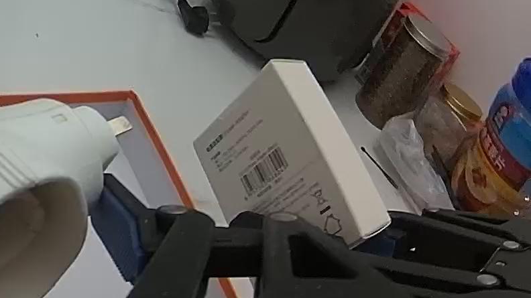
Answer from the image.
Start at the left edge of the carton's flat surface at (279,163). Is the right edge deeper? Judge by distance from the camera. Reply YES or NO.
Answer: NO
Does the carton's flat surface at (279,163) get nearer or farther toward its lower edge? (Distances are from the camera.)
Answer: Farther
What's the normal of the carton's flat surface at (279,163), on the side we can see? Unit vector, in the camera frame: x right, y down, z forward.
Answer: (-0.60, 0.10, -0.80)
